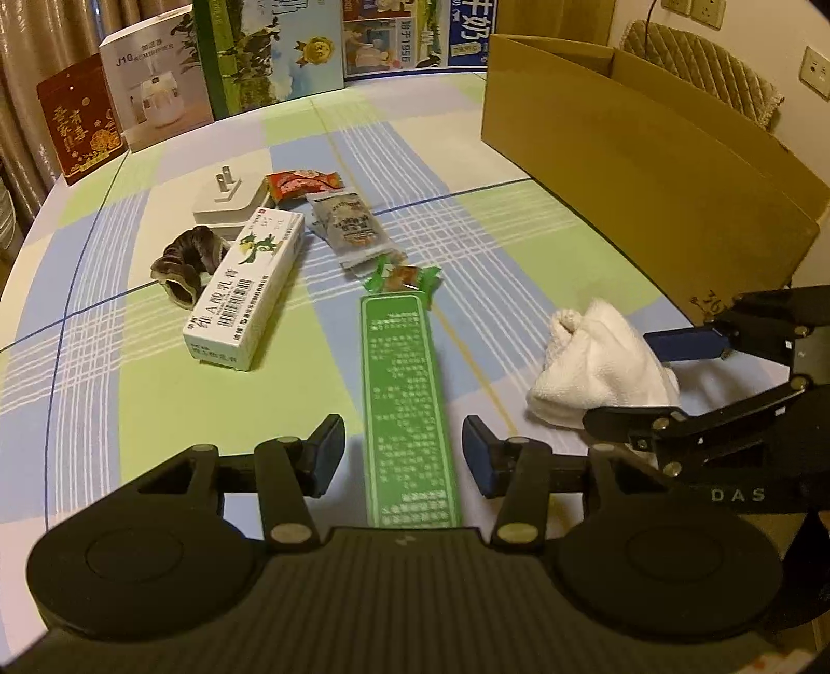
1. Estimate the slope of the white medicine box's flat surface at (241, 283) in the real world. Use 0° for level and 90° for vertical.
9°
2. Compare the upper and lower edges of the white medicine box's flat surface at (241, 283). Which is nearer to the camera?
lower
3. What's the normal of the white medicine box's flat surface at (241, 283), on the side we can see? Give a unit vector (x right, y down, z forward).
x=0.19, y=-0.59, z=-0.78
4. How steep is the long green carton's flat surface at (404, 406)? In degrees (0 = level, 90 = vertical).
4°
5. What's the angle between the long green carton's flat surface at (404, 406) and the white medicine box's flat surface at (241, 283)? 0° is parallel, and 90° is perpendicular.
11°
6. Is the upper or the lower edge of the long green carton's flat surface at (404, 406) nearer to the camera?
lower
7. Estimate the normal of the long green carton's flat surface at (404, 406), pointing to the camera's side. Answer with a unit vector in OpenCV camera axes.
x=-0.01, y=-0.62, z=-0.78
